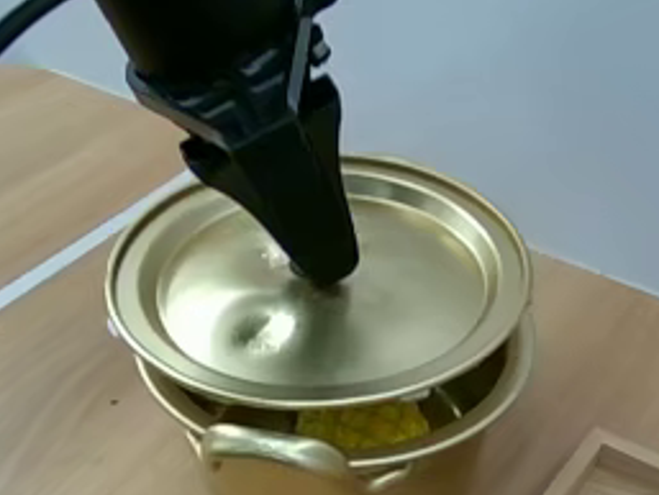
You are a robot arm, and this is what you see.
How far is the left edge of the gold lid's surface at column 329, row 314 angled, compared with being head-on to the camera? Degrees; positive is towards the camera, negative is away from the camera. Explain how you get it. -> Normal (right, down, forward): x=-0.02, y=-0.83, z=-0.56
Result: -2
